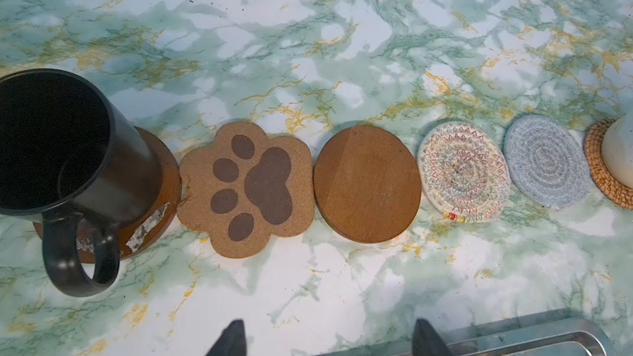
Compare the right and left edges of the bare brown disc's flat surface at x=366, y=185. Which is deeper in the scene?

The right edge.

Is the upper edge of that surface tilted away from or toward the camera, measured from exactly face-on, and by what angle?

Away from the camera by 15°.

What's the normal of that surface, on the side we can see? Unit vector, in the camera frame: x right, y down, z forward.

(0.15, -0.26, -0.95)

